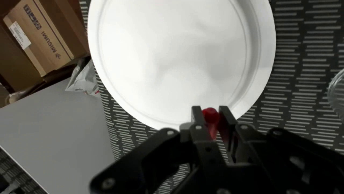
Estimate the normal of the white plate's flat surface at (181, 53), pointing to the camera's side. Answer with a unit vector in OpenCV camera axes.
x=-0.30, y=0.43, z=-0.85

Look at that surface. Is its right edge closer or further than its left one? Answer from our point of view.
Closer

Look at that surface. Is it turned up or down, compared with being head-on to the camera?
Down

